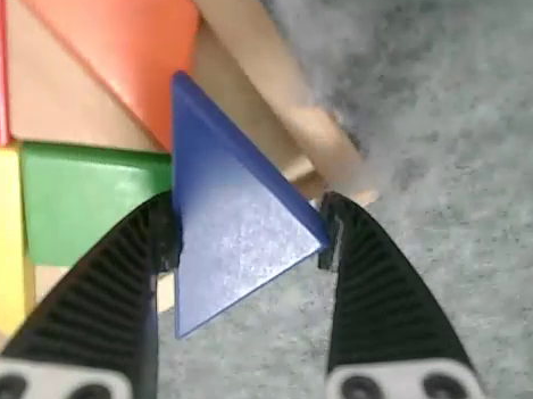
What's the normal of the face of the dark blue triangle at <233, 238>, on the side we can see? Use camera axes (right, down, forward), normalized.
x=-0.10, y=0.49, z=-0.86

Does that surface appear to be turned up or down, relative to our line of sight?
Down

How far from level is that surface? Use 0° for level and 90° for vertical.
12 degrees

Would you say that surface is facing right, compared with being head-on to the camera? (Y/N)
N

